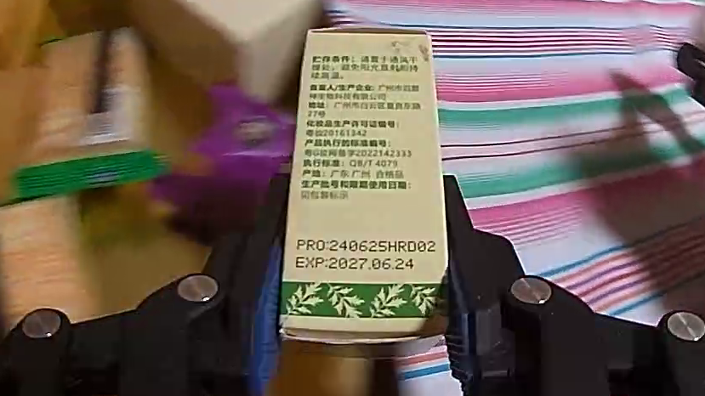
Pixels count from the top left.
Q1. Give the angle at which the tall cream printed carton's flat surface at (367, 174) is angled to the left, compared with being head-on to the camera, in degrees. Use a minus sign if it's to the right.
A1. -2

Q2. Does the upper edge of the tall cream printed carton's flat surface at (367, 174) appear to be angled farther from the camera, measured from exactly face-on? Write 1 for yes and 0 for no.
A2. 1

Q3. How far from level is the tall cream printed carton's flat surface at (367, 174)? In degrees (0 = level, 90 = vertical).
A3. 17 degrees.

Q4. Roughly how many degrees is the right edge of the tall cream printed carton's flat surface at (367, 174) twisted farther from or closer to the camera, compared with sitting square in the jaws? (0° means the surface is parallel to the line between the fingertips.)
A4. 0 degrees.

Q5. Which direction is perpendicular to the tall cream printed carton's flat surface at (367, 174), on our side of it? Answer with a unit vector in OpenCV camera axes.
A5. x=0.00, y=-0.37, z=-0.93

